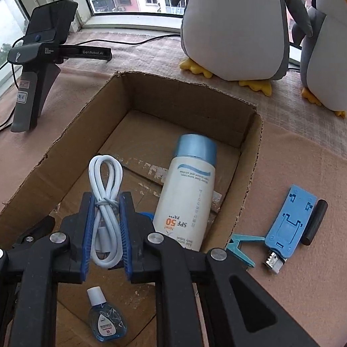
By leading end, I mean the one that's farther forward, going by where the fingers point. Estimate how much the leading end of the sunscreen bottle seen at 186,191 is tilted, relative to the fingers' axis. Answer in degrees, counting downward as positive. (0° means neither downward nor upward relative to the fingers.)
-45
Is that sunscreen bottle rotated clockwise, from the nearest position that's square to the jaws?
yes
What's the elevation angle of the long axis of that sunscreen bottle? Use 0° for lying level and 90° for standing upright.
2°
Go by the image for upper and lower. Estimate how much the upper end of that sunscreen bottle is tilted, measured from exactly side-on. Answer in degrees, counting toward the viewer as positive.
-24
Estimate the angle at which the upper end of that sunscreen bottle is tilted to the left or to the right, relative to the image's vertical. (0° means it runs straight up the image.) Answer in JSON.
{"direction": "right", "degrees": 10}
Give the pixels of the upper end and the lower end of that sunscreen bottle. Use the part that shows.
194,133 and 174,247
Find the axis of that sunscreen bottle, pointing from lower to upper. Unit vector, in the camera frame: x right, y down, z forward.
[0.17, -0.88, 0.45]
